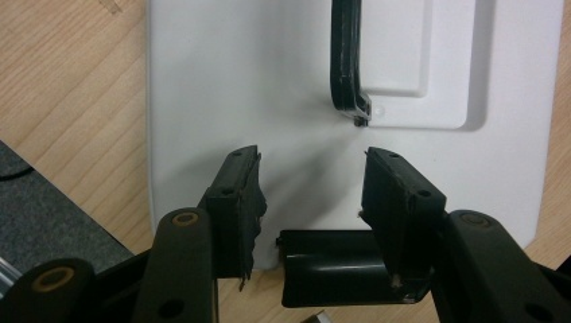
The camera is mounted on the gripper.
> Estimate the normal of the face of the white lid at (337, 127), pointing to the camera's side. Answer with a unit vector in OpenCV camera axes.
[0.10, 0.05, -0.99]
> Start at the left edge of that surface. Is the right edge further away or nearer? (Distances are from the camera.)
further away
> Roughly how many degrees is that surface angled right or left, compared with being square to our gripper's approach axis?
6 degrees right
